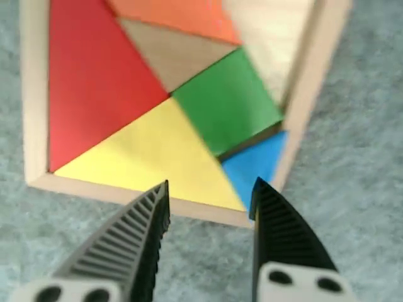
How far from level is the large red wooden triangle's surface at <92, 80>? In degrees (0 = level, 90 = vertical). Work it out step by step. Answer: Normal (right, down, forward): x=0.04, y=0.53, z=-0.84
Up: x=0.04, y=0.54, z=-0.84
Result: 1°
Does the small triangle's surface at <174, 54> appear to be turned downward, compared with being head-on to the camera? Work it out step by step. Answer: Normal (right, down, forward): x=0.06, y=0.47, z=-0.88
Result: Yes
